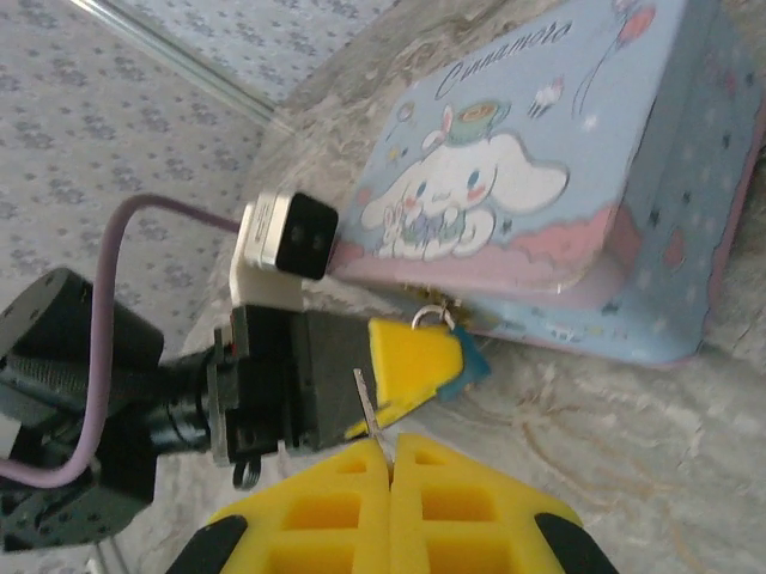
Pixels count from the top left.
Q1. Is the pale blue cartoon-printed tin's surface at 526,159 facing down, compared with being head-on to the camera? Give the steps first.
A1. Normal (right, down, forward): (-0.80, -0.37, -0.47)
Result: No

